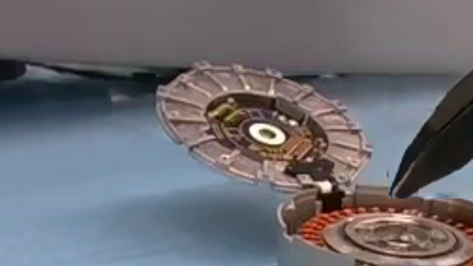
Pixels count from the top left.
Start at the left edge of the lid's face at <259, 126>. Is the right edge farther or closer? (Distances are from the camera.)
Farther
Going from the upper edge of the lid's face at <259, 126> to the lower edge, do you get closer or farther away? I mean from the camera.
Closer
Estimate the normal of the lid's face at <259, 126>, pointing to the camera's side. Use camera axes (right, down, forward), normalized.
x=0.22, y=-0.75, z=-0.62
